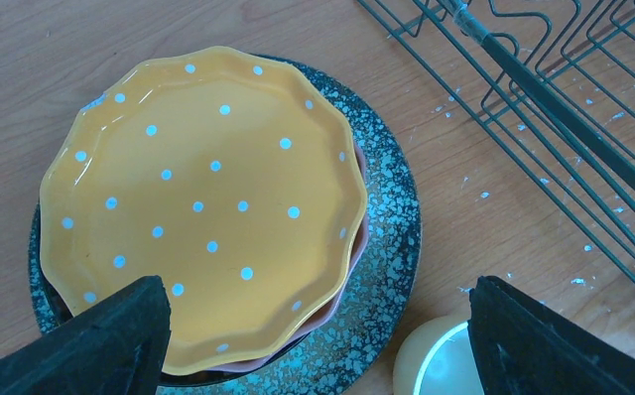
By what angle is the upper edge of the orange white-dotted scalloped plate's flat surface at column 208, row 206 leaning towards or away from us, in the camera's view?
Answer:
Away from us by 10°
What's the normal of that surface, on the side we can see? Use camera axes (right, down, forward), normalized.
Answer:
[0.00, -0.19, -0.98]
